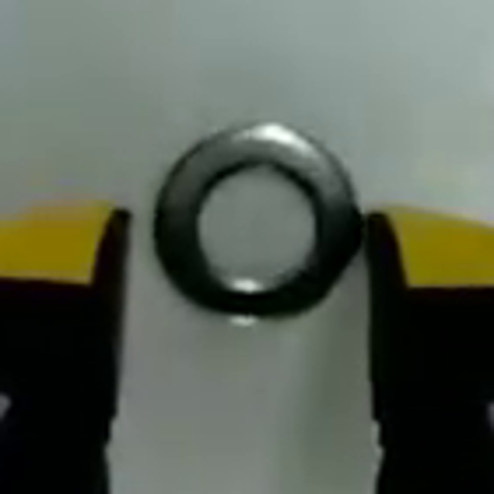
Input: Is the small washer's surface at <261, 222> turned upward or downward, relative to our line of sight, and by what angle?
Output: 7 degrees downward
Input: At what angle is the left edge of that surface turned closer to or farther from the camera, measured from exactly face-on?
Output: 2 degrees closer to the camera
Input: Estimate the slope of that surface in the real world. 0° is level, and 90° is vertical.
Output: 0 degrees
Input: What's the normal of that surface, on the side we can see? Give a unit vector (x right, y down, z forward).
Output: (0.01, 0.15, -0.99)
